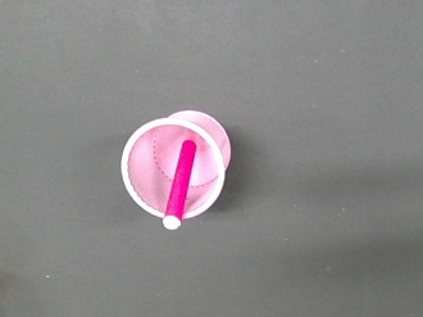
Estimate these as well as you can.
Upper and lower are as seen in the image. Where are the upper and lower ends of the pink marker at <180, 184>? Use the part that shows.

<190, 140> and <170, 229>

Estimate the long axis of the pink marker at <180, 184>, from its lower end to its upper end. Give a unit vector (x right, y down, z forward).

[0.14, -0.73, 0.67]

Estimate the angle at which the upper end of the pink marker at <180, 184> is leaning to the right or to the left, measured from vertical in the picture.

13° to the right

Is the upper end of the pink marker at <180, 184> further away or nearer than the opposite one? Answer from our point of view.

further away

